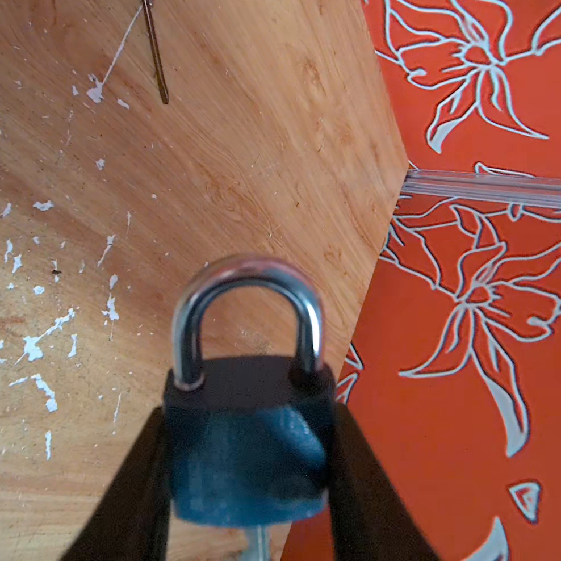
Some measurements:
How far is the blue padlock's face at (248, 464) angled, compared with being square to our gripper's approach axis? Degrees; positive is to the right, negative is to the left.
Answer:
-3
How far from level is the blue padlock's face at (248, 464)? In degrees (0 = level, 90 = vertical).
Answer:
51°.
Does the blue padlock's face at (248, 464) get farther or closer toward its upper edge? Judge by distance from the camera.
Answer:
Closer.
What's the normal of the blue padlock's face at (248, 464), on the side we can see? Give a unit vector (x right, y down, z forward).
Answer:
x=0.05, y=0.43, z=-0.90
